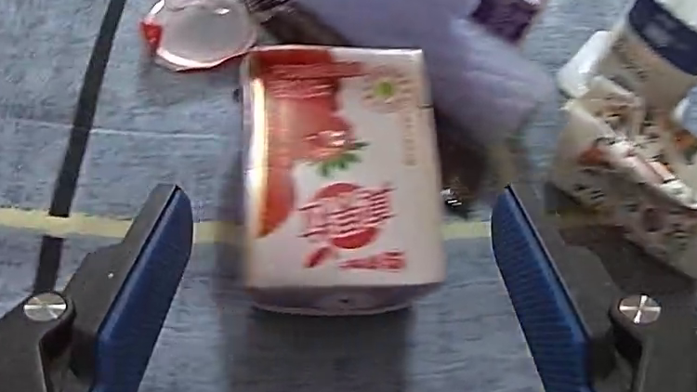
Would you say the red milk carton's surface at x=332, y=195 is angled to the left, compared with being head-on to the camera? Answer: No.
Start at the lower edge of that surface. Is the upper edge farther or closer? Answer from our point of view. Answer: Farther.
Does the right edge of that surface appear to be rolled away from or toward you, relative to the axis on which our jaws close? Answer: Away.
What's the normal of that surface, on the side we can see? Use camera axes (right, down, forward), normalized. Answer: x=0.17, y=-0.36, z=-0.92
